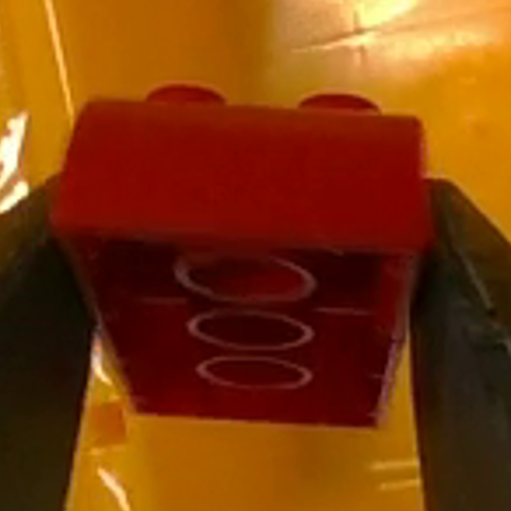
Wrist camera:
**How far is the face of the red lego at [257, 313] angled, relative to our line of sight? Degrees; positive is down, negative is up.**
69

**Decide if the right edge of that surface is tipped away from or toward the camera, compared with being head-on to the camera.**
toward

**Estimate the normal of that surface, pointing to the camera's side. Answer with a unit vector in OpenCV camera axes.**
[-0.08, 0.92, -0.39]

